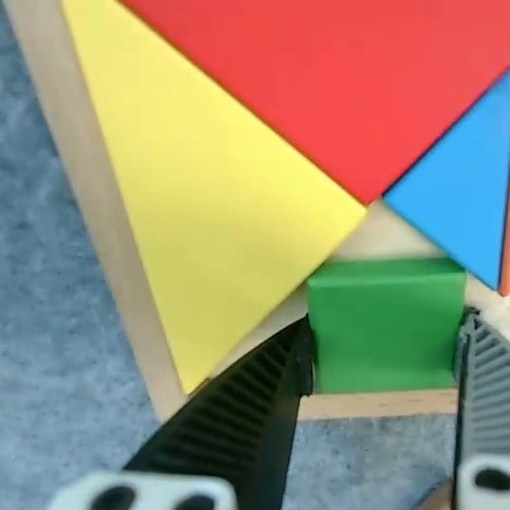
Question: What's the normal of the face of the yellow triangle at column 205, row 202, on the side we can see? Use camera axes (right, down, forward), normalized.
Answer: x=-0.18, y=0.50, z=-0.85

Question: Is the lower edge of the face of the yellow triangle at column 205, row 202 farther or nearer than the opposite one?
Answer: farther

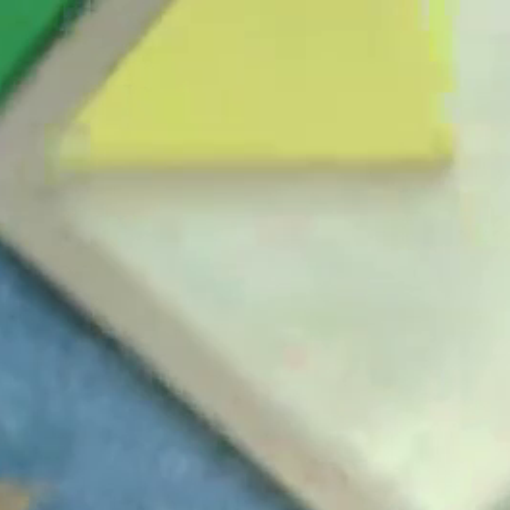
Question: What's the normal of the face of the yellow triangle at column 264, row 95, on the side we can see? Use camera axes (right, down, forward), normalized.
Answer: x=-0.23, y=-0.02, z=-0.97

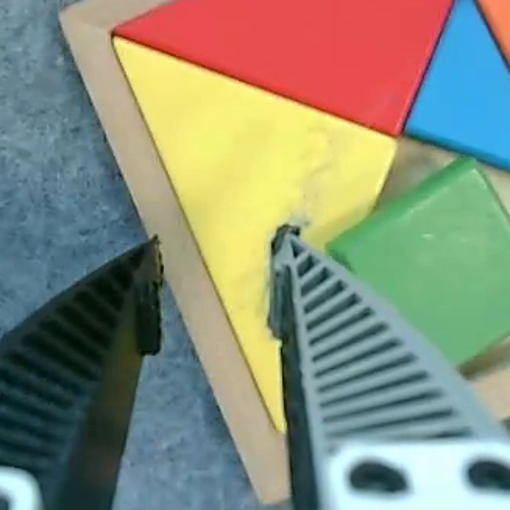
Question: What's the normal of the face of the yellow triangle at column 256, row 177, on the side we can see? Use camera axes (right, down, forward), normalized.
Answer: x=-0.09, y=0.06, z=-0.99

